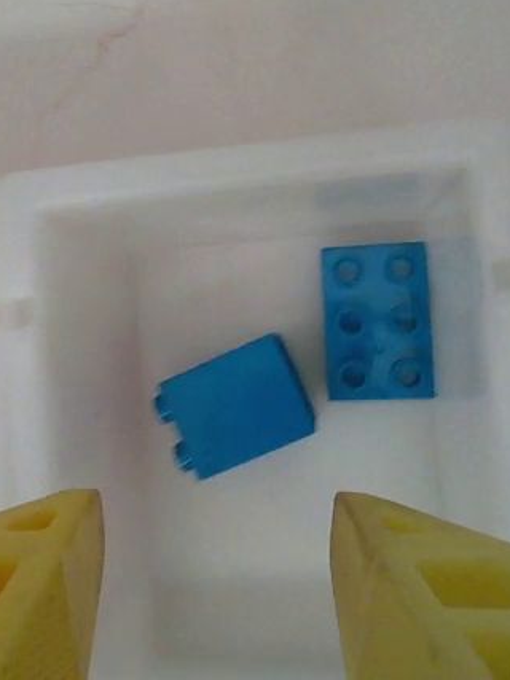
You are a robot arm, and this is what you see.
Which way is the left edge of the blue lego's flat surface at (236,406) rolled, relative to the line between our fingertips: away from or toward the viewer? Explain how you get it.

Normal (right, down, forward): (-0.09, 0.03, -1.00)
Line between the fingertips: (1.00, 0.00, 0.06)
Result: away from the viewer

